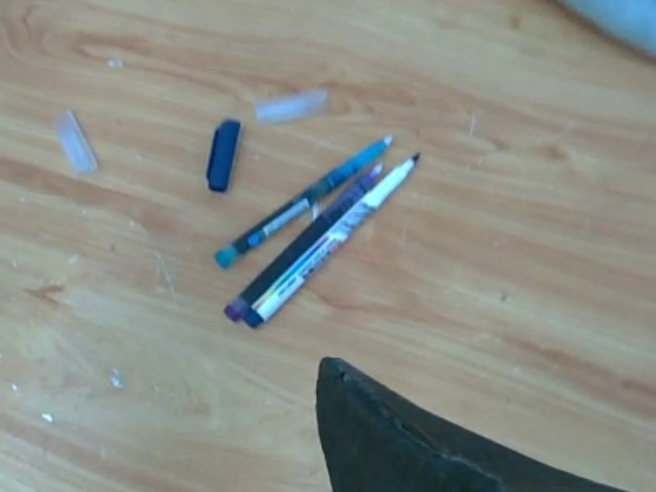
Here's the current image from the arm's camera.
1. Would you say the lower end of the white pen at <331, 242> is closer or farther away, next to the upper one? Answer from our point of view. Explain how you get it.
Ends: lower <249, 325>; upper <418, 153>
Axis, upper to lower (right, down, forward): (-0.66, 0.69, -0.30)
Result: Closer.
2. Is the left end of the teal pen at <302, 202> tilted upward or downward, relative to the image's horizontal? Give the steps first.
Ends: left <218, 263>; right <392, 137>
Result: Down.
